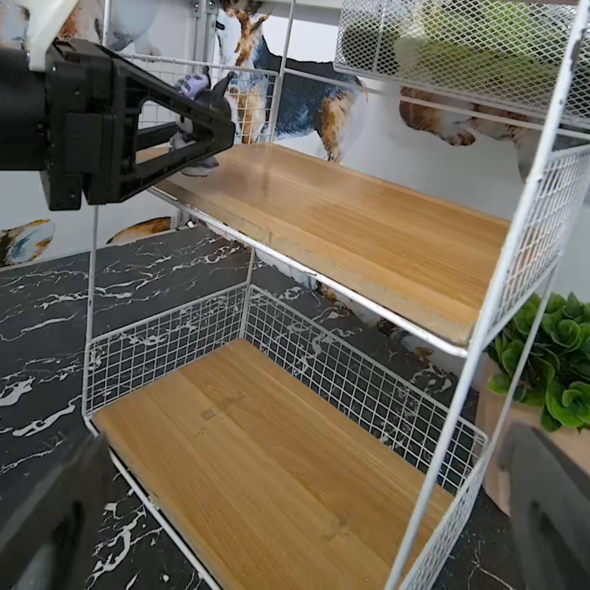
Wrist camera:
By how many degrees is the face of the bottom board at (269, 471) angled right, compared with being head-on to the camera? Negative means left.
10

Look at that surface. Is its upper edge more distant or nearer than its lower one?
more distant

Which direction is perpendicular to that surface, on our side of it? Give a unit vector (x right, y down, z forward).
[0.16, -0.86, -0.48]

